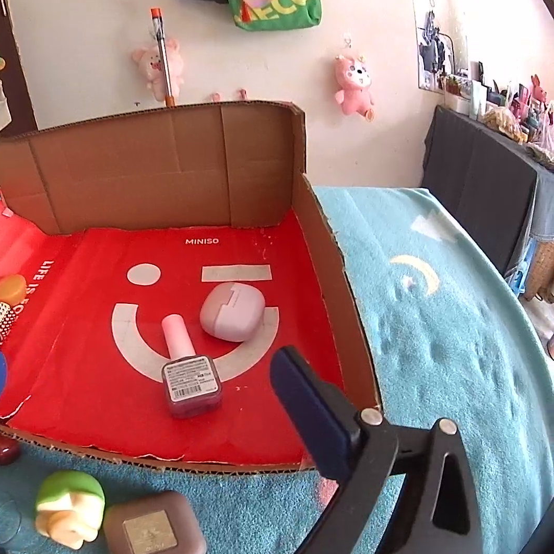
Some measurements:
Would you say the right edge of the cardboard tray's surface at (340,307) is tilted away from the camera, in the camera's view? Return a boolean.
false

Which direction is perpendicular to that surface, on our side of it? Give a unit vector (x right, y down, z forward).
[-0.99, 0.05, -0.11]

